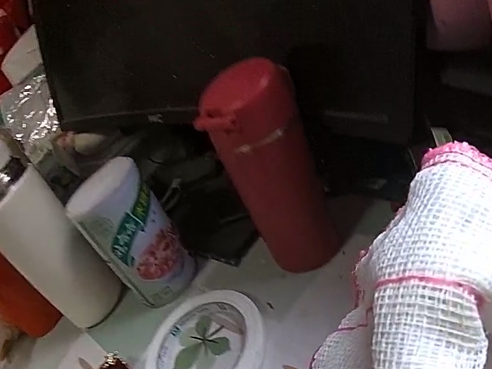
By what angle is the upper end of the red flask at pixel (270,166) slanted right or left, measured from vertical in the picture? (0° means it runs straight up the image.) 22° left
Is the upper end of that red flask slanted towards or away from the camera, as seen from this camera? Towards
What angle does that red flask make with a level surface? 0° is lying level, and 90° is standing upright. 90°
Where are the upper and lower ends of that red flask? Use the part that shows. (231,65) and (313,269)
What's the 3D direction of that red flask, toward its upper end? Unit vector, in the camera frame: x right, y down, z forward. [-0.38, -0.78, -0.50]
